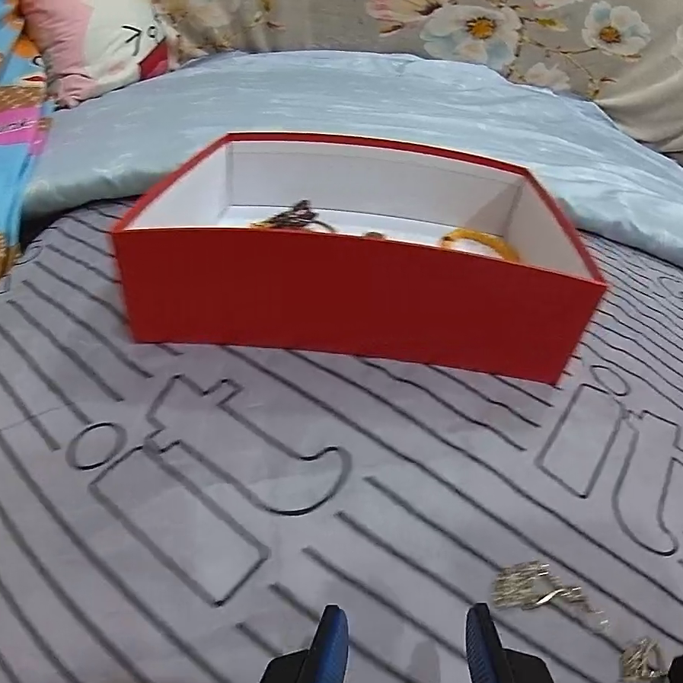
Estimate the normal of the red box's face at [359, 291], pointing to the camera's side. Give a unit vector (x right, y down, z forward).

(-0.08, 0.64, -0.76)

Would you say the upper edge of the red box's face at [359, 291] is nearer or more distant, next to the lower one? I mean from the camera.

nearer

